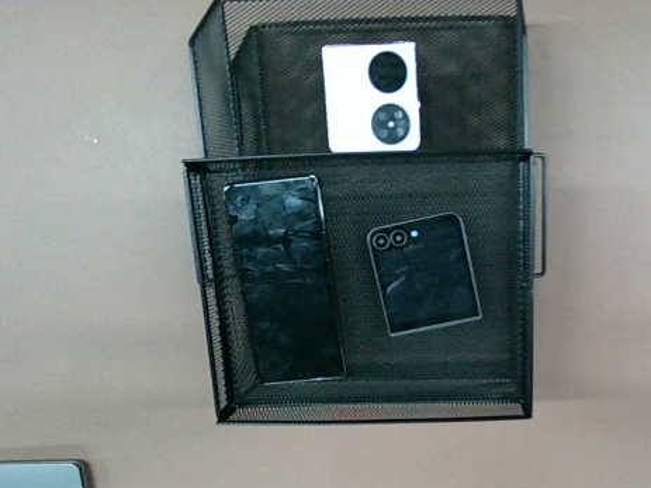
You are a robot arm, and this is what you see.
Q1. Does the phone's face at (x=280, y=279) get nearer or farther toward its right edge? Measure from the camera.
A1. Nearer.

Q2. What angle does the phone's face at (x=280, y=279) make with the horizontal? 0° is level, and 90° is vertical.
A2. 8 deg.

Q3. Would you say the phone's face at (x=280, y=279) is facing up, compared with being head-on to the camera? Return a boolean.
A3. False

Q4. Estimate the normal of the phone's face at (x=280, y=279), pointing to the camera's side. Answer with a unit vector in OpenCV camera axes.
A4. [-0.24, 0.21, -0.95]

